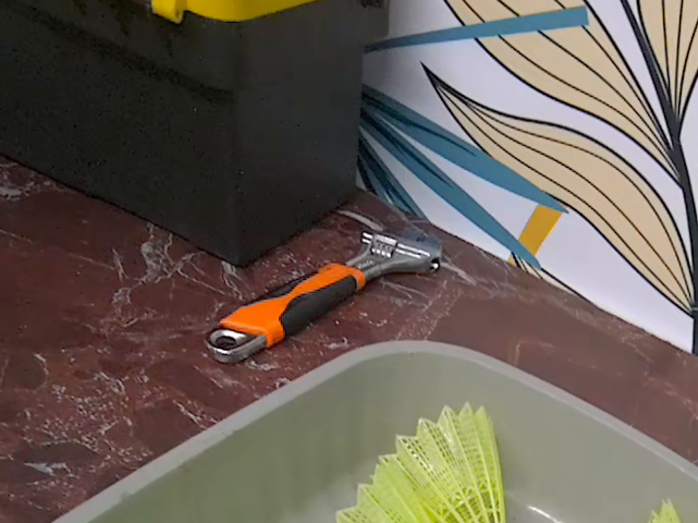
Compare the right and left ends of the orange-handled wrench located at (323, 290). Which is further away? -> The right end
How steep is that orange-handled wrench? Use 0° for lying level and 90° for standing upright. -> 0°
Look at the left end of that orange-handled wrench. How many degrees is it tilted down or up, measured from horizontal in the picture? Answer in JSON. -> {"direction": "down", "degrees": 29}
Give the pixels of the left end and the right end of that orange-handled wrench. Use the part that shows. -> (211, 352) and (435, 230)
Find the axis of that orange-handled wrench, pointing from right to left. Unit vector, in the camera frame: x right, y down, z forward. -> (-0.64, 0.31, -0.71)
